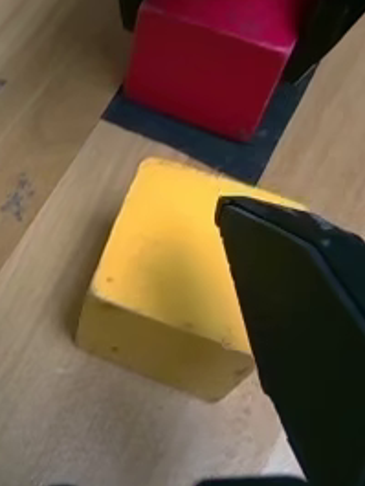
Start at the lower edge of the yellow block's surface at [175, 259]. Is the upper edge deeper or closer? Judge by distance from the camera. Deeper.
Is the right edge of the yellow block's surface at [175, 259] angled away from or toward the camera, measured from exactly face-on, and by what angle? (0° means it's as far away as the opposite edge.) 12° away from the camera.
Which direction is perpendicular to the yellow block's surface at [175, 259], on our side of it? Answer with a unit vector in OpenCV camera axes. (0.20, -0.43, -0.88)
